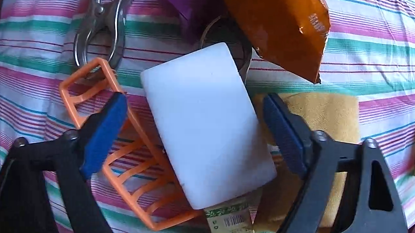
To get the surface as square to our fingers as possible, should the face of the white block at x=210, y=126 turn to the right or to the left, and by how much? turn it right by 4°
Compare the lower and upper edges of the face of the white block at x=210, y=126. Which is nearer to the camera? upper
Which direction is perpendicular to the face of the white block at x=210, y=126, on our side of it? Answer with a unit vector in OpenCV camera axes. (0.01, 0.12, -0.99)
